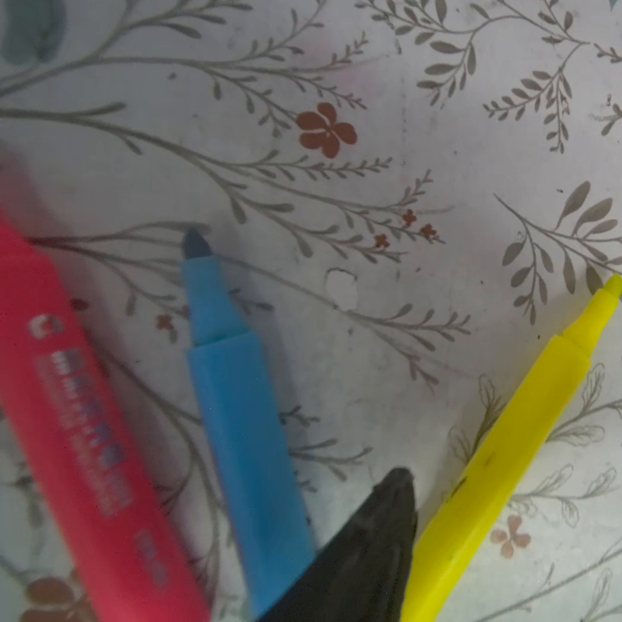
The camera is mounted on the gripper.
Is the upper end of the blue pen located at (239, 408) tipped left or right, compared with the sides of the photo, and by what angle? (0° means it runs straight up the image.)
16 degrees left
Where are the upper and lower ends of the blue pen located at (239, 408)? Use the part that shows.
(187, 231) and (293, 594)
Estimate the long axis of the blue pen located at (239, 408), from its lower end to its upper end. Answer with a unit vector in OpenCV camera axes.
[-0.28, -0.96, -0.01]
